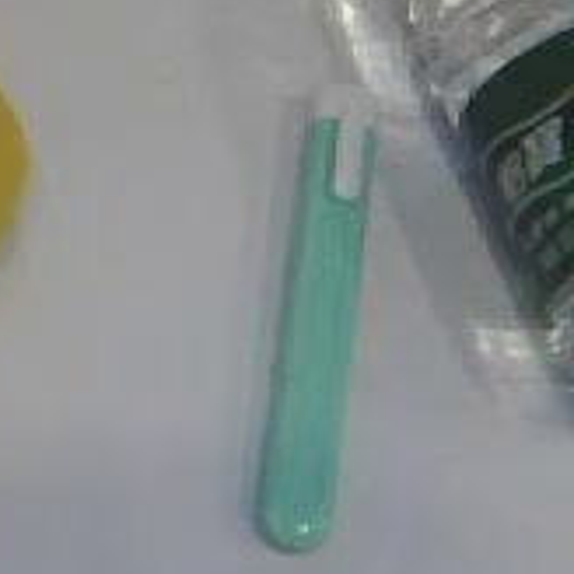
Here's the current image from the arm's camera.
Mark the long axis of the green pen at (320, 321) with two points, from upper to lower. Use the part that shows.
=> (346, 88) and (294, 552)
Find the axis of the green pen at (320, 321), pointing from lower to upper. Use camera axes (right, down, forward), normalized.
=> x=0.09, y=-0.84, z=0.53
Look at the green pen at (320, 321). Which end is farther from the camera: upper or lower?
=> upper
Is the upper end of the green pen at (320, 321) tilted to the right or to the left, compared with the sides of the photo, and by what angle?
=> 6 deg right
